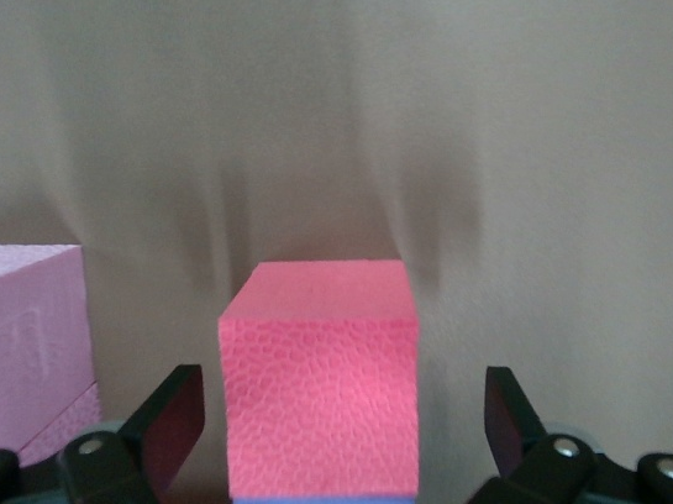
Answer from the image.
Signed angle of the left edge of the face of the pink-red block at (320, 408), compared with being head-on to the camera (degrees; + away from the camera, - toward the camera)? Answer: 3
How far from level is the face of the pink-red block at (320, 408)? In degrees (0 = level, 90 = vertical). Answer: 3 deg.
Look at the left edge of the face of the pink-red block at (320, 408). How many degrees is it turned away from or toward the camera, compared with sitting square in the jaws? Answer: 4 deg toward.
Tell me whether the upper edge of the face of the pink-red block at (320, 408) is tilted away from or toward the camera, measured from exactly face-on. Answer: Toward.
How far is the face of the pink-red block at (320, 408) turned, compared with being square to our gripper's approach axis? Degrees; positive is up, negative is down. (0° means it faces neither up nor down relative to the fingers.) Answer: -4
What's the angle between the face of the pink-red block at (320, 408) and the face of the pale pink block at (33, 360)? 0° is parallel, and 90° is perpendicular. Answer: 87 deg.
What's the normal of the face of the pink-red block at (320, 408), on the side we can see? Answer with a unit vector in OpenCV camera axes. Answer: (-0.02, 0.24, -0.97)
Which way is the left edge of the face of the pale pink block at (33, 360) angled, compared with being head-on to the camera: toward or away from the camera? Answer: Toward.
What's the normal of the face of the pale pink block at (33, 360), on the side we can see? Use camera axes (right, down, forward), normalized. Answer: (1.00, -0.01, -0.08)
